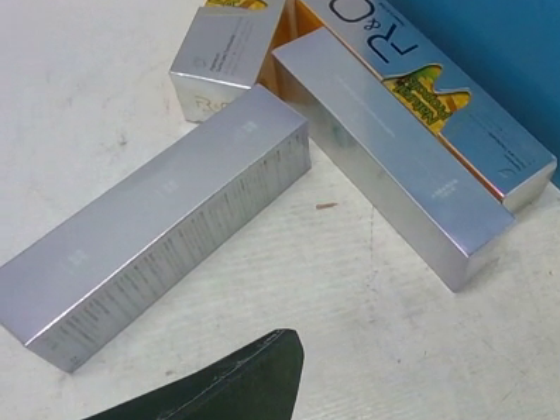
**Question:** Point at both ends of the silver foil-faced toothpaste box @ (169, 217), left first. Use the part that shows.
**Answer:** (18, 340) and (299, 113)

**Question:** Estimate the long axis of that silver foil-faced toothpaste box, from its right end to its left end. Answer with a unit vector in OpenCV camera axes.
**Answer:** [-0.70, 0.64, -0.32]

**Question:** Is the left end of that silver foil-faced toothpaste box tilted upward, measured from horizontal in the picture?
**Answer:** No.

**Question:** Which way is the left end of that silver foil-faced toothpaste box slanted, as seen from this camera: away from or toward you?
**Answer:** Toward.

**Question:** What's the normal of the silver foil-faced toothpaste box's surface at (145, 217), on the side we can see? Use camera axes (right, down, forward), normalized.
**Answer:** [-0.08, -0.52, -0.85]

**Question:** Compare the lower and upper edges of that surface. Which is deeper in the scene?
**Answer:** Upper.

